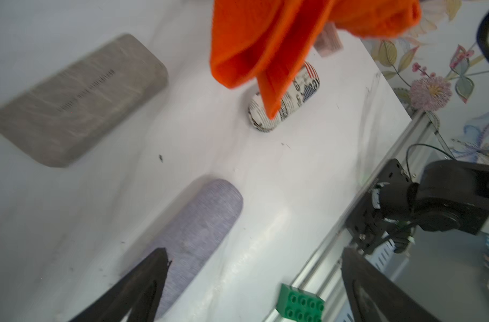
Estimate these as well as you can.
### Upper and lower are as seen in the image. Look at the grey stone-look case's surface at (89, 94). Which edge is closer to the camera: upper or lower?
Lower

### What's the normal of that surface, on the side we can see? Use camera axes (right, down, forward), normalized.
(0.29, -0.18, -0.94)

